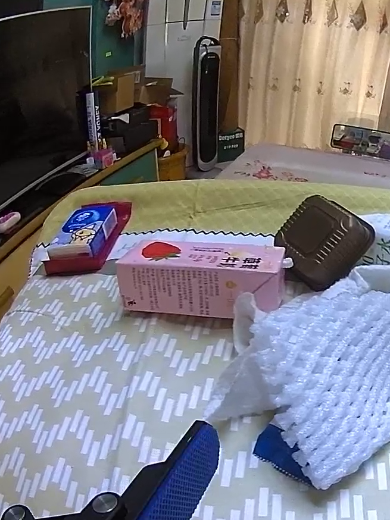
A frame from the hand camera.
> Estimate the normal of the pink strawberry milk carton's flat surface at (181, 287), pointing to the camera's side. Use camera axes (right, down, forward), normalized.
[-0.33, 0.35, -0.88]
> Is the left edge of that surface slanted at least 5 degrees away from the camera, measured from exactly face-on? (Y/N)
Y
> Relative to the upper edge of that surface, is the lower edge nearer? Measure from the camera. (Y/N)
N
